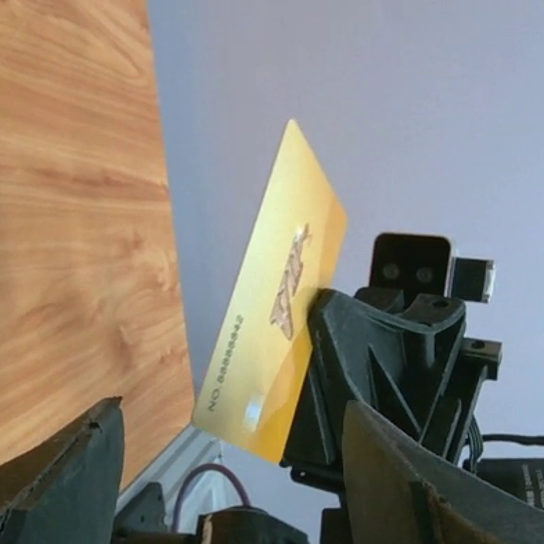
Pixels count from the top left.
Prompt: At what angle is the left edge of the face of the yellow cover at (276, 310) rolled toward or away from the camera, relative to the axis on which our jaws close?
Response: 57° toward.

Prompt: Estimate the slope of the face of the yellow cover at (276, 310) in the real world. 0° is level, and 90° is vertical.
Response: 20°.

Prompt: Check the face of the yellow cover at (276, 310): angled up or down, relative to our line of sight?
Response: Down.

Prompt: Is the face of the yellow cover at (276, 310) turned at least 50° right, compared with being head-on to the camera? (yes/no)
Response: Yes.

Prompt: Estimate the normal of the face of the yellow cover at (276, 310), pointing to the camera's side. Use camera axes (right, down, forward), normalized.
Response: (0.87, 0.10, -0.48)

